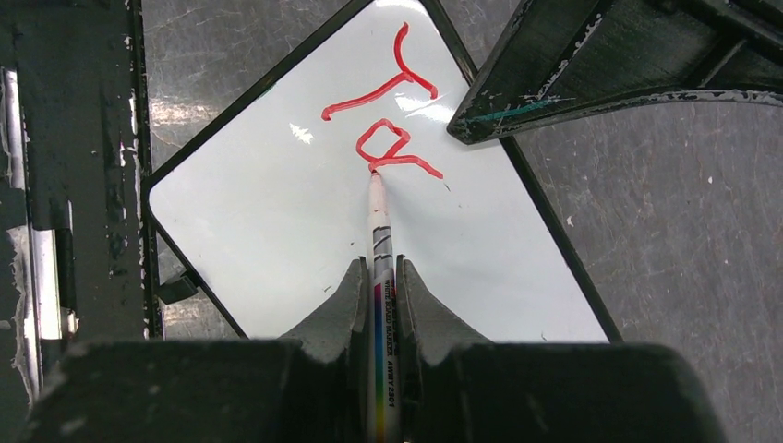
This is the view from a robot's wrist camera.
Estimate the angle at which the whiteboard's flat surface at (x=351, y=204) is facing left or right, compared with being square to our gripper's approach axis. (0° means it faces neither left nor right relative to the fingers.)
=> 19° left
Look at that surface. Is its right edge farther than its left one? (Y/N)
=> N
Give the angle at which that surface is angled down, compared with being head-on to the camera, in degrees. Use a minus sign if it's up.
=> 22
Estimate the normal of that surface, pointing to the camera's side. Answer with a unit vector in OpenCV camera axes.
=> [-0.29, 0.39, -0.88]
